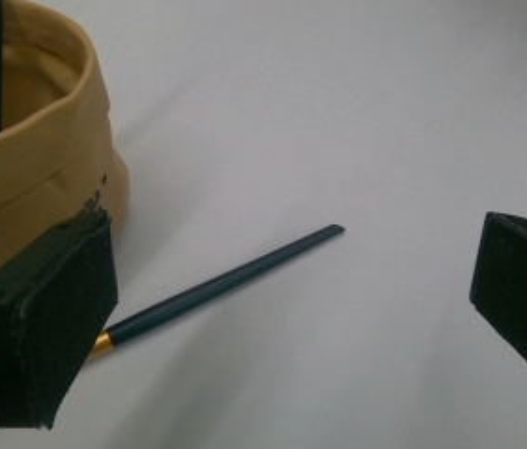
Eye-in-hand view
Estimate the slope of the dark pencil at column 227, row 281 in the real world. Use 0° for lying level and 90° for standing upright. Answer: 1°
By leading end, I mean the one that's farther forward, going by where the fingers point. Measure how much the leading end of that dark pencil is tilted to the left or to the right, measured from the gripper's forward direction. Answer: 61° to the right
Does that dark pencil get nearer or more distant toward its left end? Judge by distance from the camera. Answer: Nearer
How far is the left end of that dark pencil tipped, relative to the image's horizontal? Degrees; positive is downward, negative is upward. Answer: 26
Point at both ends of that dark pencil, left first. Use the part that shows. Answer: column 104, row 342 and column 342, row 225
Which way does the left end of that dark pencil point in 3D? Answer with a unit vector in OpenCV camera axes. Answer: [-0.84, 0.38, -0.39]
